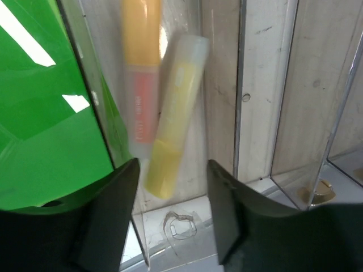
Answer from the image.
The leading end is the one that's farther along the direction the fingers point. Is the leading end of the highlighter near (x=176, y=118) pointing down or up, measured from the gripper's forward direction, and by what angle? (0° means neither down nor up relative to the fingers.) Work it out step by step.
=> Ends: upper (x=196, y=35); lower (x=157, y=197)
Axis, lower to upper (right, down, forward): (0.23, -0.92, -0.32)
Fingers: (0.01, -0.77, 0.64)
Result: 59° up
